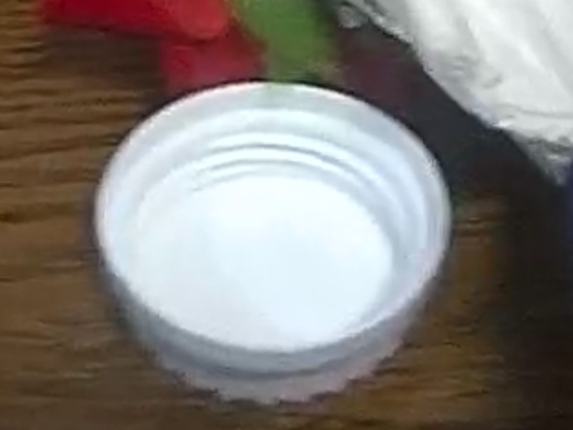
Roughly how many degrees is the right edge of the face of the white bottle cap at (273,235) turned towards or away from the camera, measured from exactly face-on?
1 deg towards the camera
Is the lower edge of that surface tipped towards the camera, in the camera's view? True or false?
True
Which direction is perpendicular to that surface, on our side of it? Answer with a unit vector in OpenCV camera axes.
(-0.01, -0.50, -0.87)
